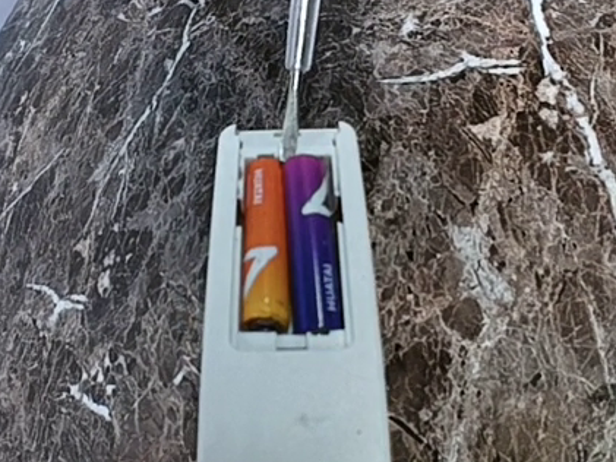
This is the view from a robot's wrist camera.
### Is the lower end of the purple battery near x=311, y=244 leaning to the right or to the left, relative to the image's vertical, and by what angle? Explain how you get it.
Ends: lower x=318, y=333; upper x=303, y=156
Result: 5 degrees right

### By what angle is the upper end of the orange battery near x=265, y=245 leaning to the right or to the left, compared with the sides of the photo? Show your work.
Ends: upper x=265, y=158; lower x=266, y=333
Result: 0 degrees

